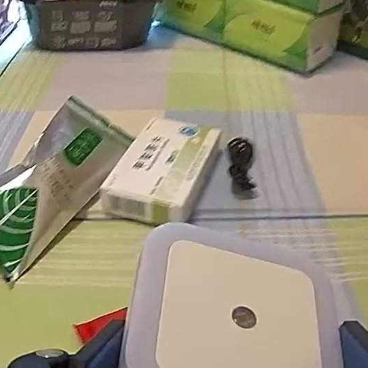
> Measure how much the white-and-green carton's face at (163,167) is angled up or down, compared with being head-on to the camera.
54 degrees up.
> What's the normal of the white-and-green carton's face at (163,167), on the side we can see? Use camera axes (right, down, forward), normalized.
[0.04, -0.78, -0.62]
